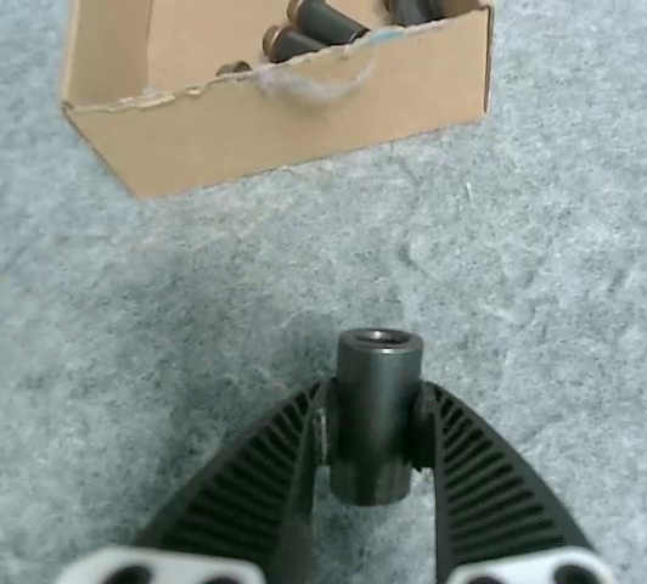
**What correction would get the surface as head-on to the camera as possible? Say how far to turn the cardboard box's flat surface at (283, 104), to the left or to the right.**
Turn it 8° left

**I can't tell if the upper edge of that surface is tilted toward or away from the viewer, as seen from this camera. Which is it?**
Toward

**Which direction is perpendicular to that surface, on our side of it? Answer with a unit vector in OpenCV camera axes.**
x=0.16, y=0.86, z=-0.49

